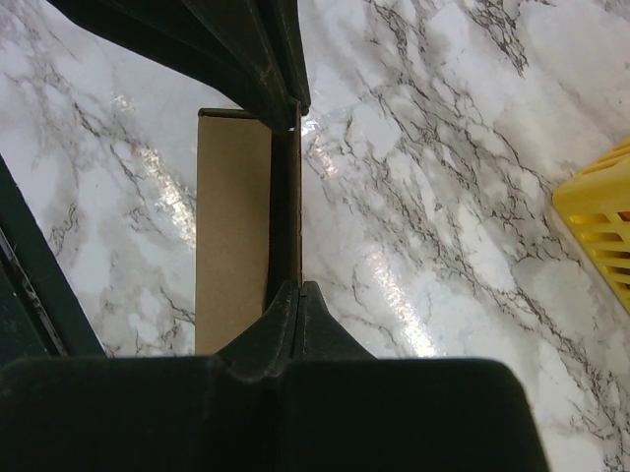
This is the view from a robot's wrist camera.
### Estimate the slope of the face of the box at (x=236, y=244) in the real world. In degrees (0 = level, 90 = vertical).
2 deg

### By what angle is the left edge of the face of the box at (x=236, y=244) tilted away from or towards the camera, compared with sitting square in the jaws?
towards the camera by 2 deg

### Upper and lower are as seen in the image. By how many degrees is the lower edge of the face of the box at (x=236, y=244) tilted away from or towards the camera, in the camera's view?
away from the camera by 1 deg

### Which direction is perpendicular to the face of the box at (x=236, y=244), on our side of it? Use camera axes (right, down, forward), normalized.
(0.02, -0.01, -1.00)

